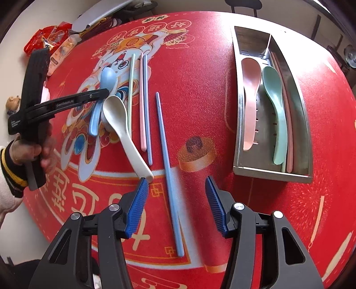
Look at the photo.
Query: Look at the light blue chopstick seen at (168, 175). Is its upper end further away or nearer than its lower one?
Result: further away
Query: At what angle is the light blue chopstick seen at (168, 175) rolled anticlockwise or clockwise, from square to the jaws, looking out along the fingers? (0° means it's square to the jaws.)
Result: 11 deg anticlockwise
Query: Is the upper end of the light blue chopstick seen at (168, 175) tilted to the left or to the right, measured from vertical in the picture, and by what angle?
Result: 9 deg left
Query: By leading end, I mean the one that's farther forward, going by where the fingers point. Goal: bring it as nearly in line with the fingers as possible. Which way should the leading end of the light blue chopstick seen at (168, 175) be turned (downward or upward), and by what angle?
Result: turn it 58 deg down
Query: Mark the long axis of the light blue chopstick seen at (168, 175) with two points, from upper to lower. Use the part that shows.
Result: (157, 92) and (182, 257)
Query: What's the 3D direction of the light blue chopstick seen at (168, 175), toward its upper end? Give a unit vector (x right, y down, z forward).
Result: (-0.16, -0.94, 0.31)
